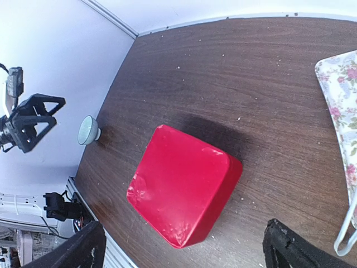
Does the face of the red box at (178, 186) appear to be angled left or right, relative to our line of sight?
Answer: Left
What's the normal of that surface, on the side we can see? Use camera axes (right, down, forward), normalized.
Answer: [-0.60, -0.30, -0.74]
